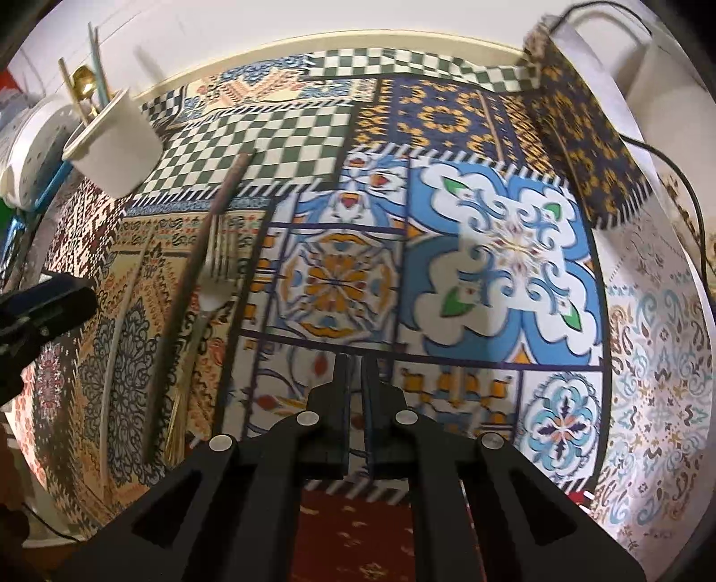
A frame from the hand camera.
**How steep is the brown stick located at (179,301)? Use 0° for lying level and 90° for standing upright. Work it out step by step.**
Ends: upper (248,150); lower (148,464)
Axis, lower to upper (right, down, forward): [0.20, -0.93, 0.31]
Up: [-0.08, -0.34, -0.94]
Result: 0 degrees

